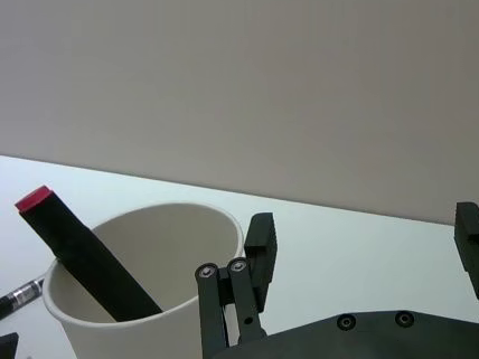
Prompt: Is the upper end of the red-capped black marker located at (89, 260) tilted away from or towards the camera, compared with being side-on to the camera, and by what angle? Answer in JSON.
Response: {"direction": "towards", "degrees": 15}

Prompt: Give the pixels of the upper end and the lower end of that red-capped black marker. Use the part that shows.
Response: (28, 194) and (147, 324)

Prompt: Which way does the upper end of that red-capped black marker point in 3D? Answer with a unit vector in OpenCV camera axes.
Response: (-0.56, -0.77, -0.31)

